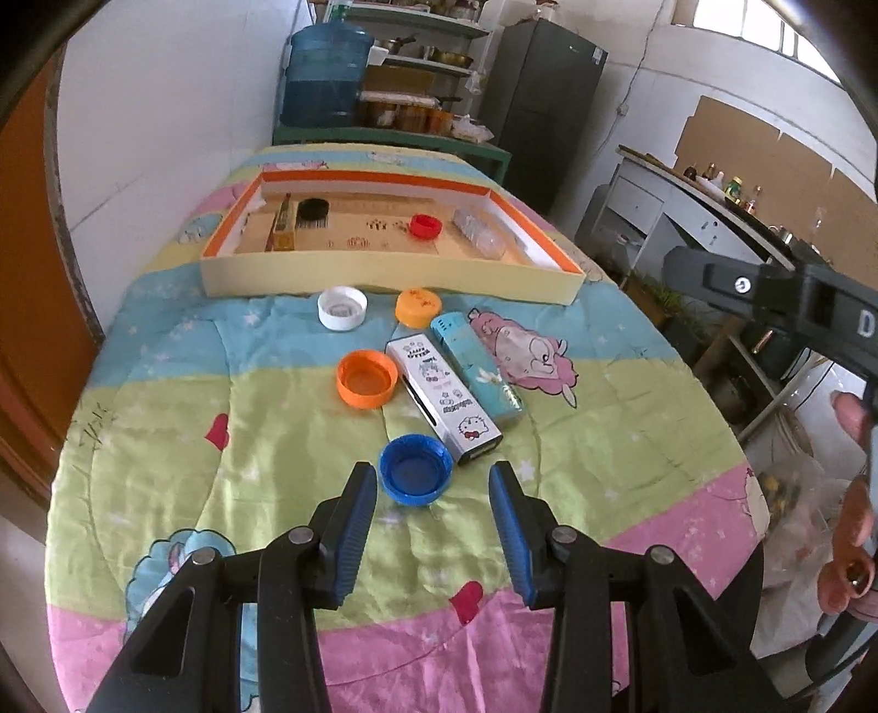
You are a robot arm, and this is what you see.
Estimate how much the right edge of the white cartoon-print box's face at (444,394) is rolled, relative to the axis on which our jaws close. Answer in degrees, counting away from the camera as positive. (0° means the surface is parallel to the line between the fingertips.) 11
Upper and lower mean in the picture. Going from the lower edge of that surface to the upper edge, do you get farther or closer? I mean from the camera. farther
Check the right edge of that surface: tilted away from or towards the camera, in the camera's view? away from the camera
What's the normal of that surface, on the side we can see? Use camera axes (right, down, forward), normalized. x=0.21, y=-0.70, z=-0.68
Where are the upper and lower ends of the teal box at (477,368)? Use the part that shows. (442,313) and (511,422)
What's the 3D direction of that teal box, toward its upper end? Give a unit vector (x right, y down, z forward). x=-0.39, y=-0.69, z=0.60
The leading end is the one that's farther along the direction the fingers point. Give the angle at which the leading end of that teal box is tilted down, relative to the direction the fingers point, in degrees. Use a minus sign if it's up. -38
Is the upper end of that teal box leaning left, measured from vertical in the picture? yes
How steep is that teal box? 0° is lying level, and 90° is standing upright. 0 degrees
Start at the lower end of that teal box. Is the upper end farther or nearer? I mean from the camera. farther
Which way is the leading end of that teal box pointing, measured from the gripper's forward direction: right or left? left
